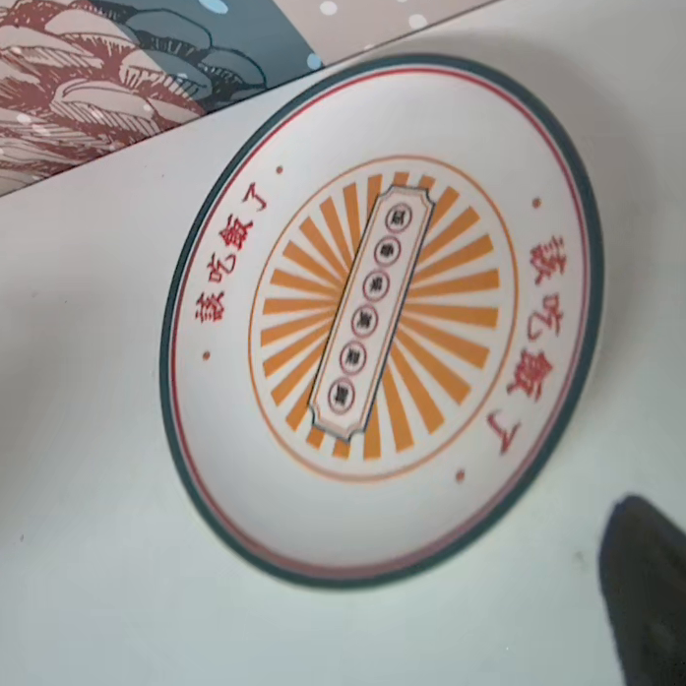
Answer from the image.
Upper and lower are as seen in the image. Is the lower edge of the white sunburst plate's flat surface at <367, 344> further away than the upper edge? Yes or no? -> no
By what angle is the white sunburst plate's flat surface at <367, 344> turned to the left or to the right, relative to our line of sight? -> 33 degrees left
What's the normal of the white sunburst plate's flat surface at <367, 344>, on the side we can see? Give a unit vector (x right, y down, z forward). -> x=-0.55, y=-0.26, z=-0.79
